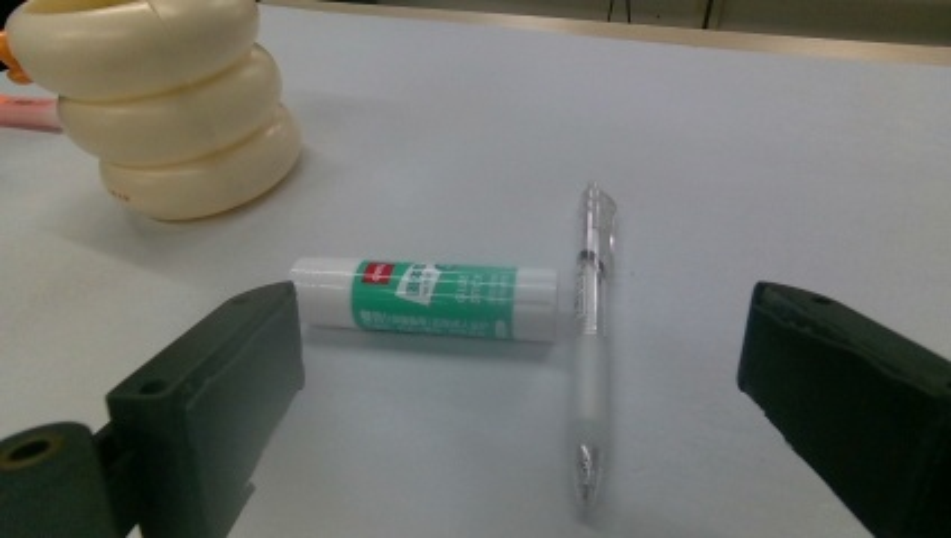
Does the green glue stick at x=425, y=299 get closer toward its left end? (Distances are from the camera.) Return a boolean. false
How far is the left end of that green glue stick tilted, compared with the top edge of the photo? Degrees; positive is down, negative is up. -4
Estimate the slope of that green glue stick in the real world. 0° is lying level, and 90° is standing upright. 0 degrees
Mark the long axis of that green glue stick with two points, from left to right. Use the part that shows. x=288, y=291 and x=556, y=308
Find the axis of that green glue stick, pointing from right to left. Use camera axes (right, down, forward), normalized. x=-0.98, y=-0.05, z=0.18
